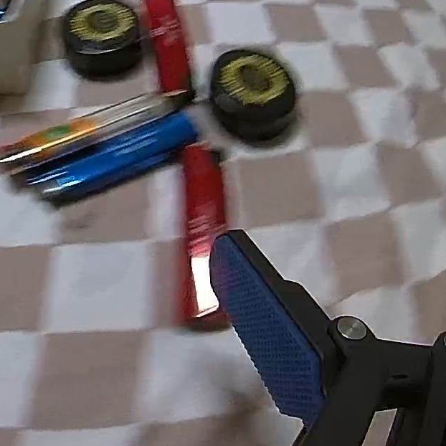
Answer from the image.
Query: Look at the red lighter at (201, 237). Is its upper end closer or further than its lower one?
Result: further
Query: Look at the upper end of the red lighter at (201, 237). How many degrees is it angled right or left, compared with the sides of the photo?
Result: 5 deg right
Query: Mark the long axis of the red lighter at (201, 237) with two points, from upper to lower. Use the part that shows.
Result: (206, 143) and (190, 330)
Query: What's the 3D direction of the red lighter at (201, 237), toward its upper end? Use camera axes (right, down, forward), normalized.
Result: [0.02, -0.88, 0.47]
